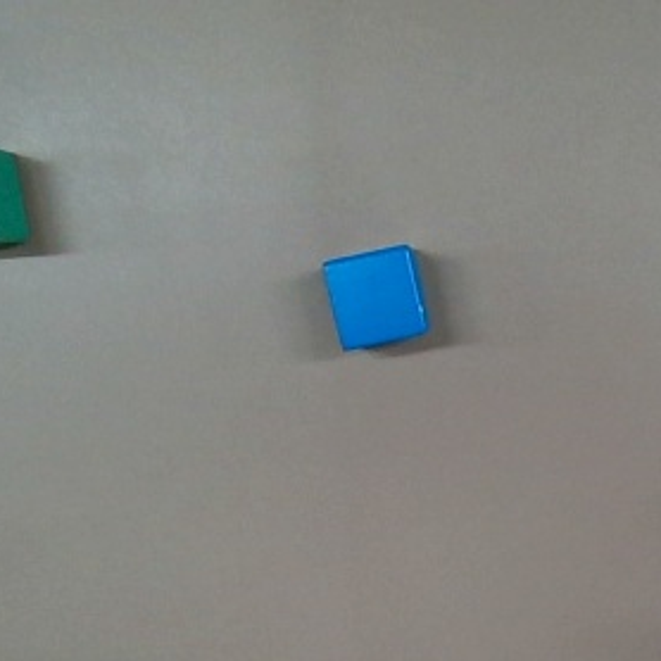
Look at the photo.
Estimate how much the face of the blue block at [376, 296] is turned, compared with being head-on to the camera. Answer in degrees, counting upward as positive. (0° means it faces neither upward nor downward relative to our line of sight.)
0

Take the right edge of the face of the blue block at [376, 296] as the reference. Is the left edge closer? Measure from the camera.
no

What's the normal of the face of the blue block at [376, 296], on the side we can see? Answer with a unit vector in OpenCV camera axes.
[-0.19, 0.03, -0.98]

